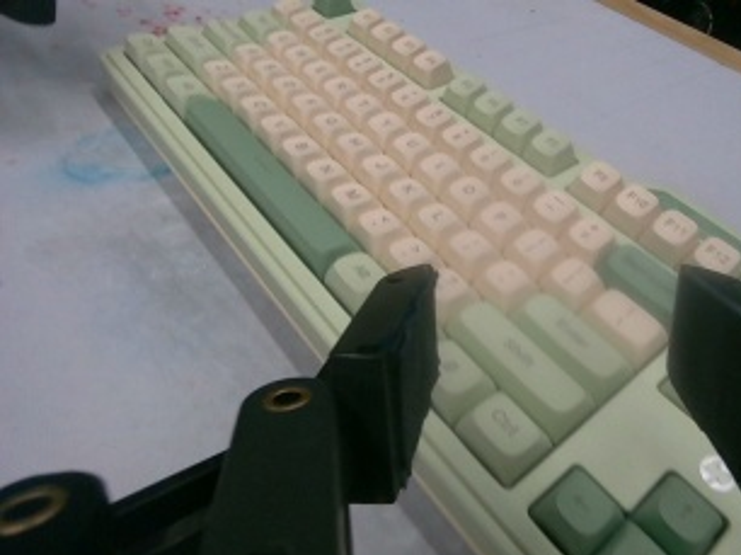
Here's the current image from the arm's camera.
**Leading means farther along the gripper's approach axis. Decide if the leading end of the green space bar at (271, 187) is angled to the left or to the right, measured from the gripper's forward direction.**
to the left

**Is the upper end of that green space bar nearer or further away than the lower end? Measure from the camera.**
further away

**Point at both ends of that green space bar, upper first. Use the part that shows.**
(191, 98) and (339, 263)

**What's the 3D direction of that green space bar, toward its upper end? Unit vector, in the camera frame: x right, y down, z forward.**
x=-0.53, y=-0.59, z=0.60

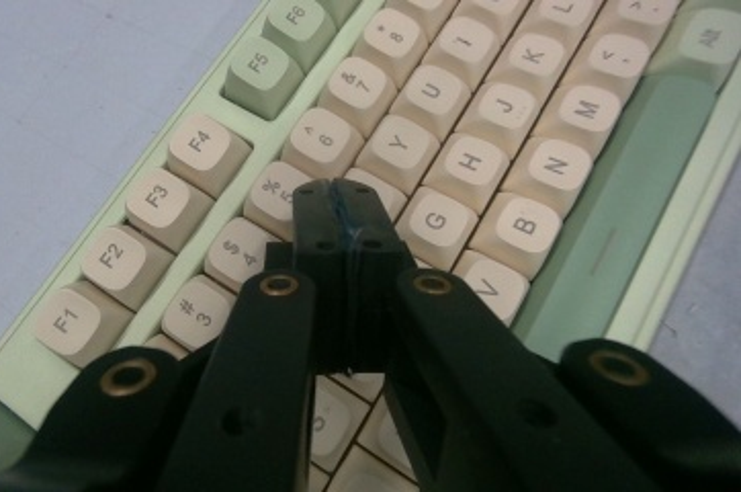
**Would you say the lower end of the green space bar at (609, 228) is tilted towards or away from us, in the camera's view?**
towards us

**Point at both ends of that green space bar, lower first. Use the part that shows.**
(546, 357) and (685, 76)

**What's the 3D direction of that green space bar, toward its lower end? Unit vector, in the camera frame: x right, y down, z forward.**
x=-0.50, y=0.82, z=-0.27

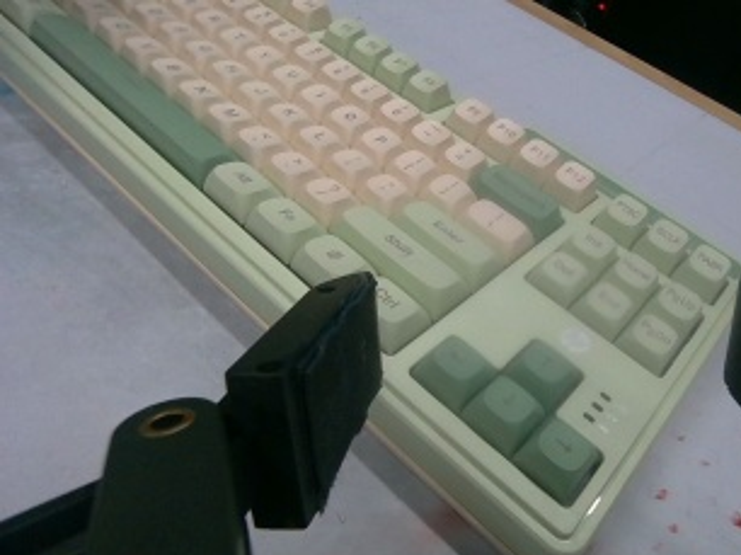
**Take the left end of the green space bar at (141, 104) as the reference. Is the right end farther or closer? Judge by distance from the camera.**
closer

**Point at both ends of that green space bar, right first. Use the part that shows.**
(220, 173) and (39, 16)

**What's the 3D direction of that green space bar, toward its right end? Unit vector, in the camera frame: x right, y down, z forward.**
x=0.66, y=0.58, z=-0.48

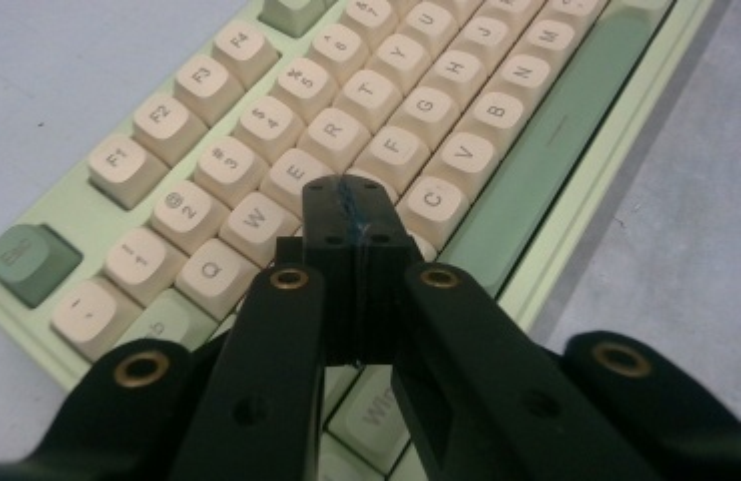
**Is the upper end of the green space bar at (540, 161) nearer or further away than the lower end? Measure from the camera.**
further away

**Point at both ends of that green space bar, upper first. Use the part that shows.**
(635, 12) and (465, 279)

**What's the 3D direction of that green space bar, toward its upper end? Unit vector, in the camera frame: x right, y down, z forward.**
x=0.56, y=-0.75, z=0.35

